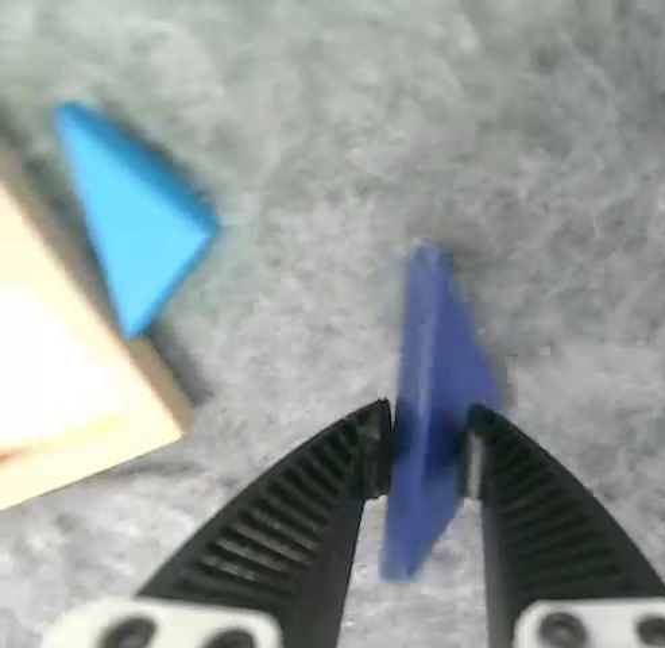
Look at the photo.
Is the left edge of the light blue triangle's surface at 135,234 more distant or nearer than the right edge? more distant
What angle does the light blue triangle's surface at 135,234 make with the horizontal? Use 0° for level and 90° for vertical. 1 degree
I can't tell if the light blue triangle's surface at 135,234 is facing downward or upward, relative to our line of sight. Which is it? down
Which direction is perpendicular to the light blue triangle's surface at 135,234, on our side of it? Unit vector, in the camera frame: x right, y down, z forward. [-0.19, 0.45, -0.87]
